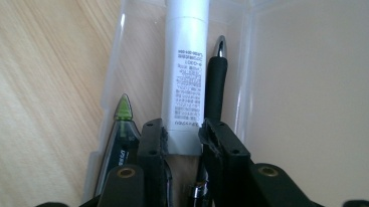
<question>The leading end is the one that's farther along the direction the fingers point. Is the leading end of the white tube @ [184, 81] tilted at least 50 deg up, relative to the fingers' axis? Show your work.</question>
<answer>Ends: upper [187, 0]; lower [180, 154]
Axis, lower to upper (right, down, forward): [0.04, -1.00, 0.05]
Fingers: [-0.09, -0.23, 0.97]
Result: yep</answer>
